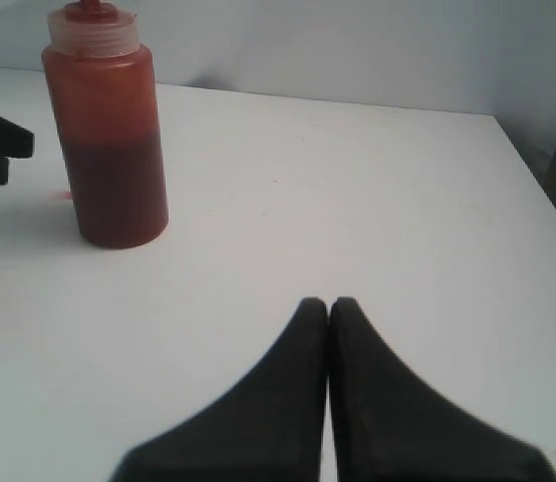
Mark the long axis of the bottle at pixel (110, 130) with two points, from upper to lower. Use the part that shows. (90, 0) and (128, 247)
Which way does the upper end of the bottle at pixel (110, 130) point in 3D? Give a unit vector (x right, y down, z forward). x=0.03, y=-0.84, z=-0.54
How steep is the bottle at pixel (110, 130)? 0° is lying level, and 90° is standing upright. 85 deg.
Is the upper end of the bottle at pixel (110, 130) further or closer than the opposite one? Closer.
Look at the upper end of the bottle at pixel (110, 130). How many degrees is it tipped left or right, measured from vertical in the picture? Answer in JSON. {"direction": "left", "degrees": 9}
